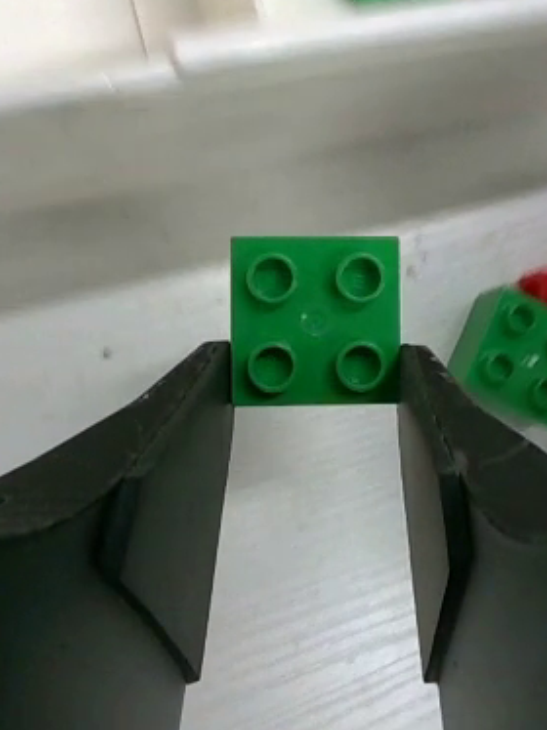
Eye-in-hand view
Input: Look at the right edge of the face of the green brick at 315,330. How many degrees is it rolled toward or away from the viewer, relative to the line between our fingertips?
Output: 1 deg away from the viewer
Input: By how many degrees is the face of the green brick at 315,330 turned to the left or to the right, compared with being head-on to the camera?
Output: 2 deg to the left
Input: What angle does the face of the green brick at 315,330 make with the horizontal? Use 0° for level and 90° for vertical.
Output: 13 deg
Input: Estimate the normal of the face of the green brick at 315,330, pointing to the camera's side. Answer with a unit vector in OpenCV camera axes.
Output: (-0.10, 0.02, -1.00)
